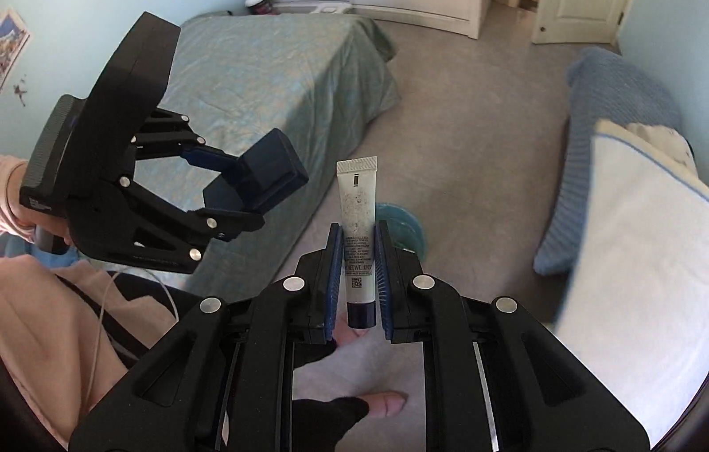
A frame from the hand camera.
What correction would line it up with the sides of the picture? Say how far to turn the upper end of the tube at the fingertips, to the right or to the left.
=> turn it right by 2°
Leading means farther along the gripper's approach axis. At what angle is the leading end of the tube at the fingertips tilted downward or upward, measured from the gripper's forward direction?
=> up by 60°
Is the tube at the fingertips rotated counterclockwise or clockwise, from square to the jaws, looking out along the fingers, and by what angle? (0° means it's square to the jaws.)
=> CCW by 2°
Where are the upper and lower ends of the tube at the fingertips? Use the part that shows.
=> (x=355, y=157) and (x=361, y=328)
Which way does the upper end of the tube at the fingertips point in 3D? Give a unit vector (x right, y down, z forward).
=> x=-0.03, y=-1.00, z=0.05
